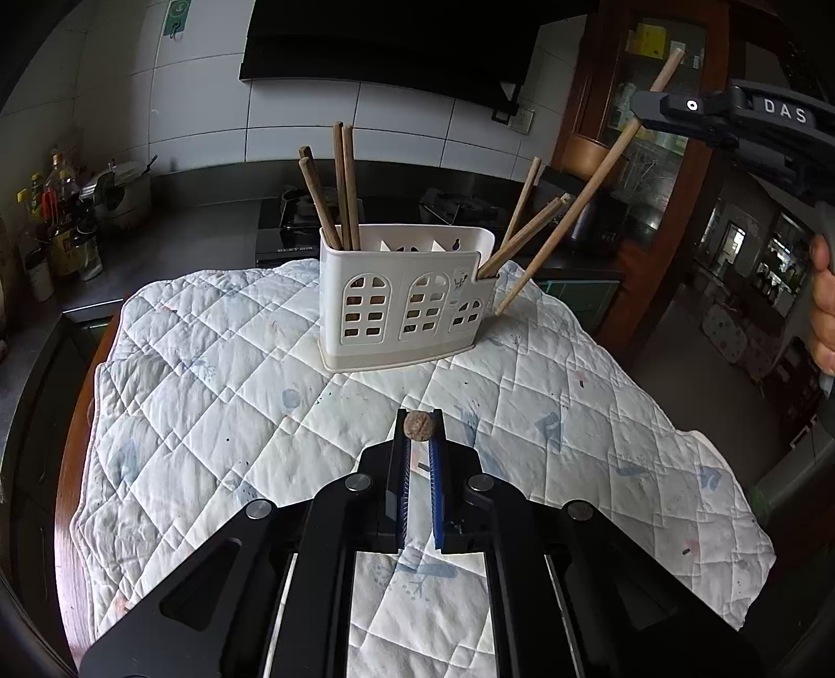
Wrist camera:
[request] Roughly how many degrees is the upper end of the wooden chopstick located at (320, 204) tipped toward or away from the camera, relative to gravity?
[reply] toward the camera by 21°
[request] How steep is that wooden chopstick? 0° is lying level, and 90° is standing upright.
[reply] 63°
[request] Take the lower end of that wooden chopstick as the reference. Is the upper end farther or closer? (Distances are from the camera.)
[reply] closer
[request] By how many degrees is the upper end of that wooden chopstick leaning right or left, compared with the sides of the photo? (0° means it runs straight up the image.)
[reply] left by 19°
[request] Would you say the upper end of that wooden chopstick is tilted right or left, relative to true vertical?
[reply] left
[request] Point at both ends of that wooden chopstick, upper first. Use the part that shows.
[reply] (304, 157) and (337, 251)
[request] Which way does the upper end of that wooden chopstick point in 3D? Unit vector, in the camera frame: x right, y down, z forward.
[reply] [-0.06, -0.45, -0.89]
